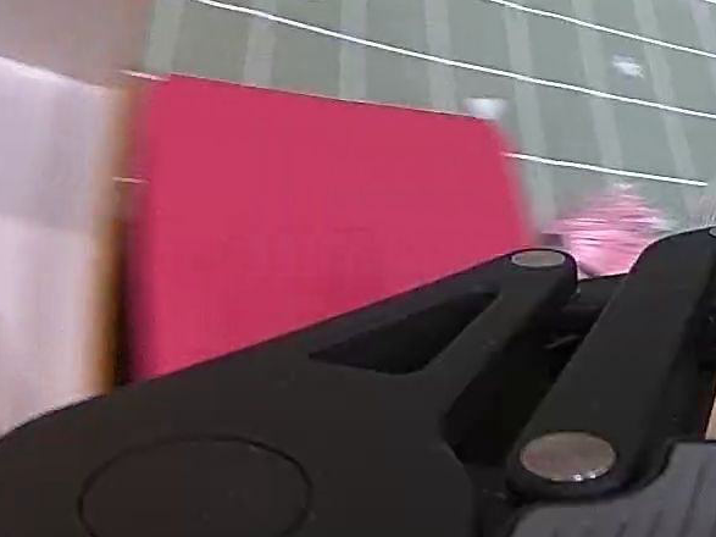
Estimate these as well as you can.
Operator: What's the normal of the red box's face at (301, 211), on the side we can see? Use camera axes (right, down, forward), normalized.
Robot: [0.29, -0.41, -0.87]
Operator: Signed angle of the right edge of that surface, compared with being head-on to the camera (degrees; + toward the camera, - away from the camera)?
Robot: -16
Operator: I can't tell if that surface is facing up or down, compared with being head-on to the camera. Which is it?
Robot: up
